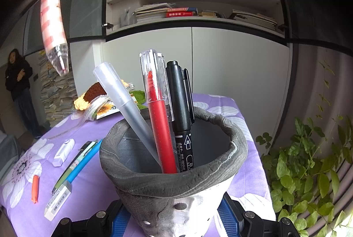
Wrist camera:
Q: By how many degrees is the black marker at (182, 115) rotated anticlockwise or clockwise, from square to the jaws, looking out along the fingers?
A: 6 deg anticlockwise
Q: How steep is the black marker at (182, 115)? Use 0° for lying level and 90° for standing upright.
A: 66 deg
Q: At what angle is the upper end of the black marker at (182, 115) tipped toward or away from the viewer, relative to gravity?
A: 23 deg away
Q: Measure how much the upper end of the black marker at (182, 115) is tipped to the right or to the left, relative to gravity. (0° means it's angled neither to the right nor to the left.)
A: 6 deg left
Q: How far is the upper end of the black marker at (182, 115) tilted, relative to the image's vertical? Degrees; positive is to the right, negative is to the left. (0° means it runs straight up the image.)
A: -6
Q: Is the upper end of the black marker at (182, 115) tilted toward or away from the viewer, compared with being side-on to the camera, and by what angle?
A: 1 deg toward
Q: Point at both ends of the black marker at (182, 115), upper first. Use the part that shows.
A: (175, 60) and (187, 171)
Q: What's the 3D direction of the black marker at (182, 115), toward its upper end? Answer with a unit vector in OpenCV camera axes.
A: x=-0.11, y=-0.99, z=-0.03
